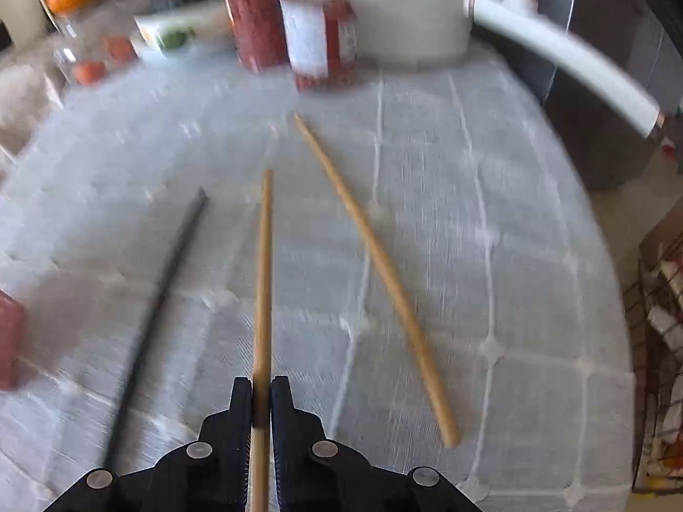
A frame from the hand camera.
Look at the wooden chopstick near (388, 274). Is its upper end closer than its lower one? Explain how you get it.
Ends: upper (294, 114); lower (455, 446)
Axis, lower to upper (right, down, forward): (-0.36, -0.80, 0.48)
Result: No.

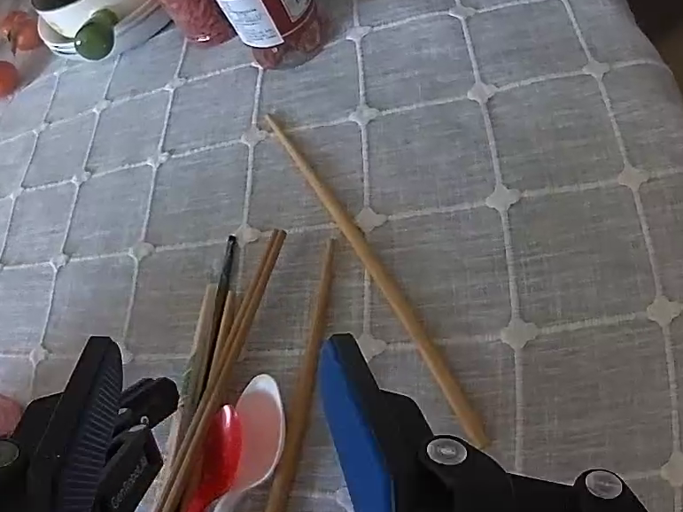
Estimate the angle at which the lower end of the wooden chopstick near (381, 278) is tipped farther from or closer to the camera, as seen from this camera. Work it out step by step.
Ends: lower (487, 445); upper (267, 115)
Axis, upper to lower (right, down, forward): (0.47, 0.72, -0.51)
Result: Closer by 30°.

